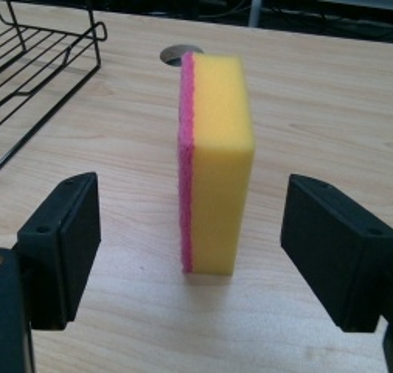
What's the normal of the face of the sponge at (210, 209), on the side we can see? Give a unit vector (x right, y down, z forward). [-0.05, 0.77, -0.63]
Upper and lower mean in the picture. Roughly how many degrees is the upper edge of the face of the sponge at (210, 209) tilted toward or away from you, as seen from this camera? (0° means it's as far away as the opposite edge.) 54 degrees toward
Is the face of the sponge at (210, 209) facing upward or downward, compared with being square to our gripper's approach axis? Down
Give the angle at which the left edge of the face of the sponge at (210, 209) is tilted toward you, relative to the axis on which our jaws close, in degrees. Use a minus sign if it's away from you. -6
